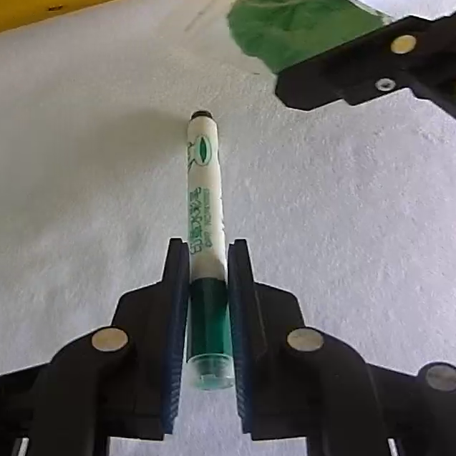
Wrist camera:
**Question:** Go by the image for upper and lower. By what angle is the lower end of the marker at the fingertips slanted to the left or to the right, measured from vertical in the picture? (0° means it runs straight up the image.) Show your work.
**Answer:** Ends: lower (213, 390); upper (201, 110)
Result: right by 2 degrees

